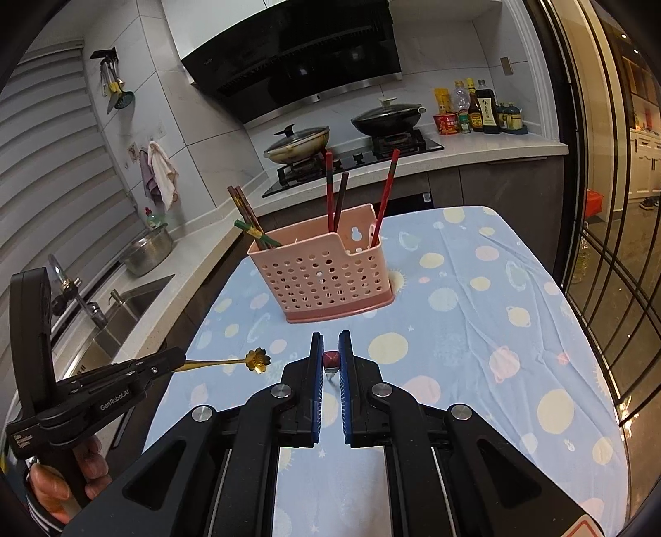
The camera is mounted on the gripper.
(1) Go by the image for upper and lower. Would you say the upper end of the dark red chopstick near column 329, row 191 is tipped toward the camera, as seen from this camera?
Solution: Yes.
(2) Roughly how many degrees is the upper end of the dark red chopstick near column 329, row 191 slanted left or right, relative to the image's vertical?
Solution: Left by 2°.
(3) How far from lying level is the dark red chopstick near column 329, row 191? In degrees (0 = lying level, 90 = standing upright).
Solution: 73°.
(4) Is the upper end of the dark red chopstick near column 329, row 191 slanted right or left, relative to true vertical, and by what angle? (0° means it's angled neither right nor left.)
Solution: Right by 16°.
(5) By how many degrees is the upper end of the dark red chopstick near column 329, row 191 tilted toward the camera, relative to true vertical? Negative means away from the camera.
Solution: 4
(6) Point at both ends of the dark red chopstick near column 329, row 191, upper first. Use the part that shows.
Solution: column 328, row 151 and column 331, row 232
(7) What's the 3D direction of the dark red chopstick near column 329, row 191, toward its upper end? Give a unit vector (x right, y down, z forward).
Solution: x=-0.03, y=-0.81, z=-0.59
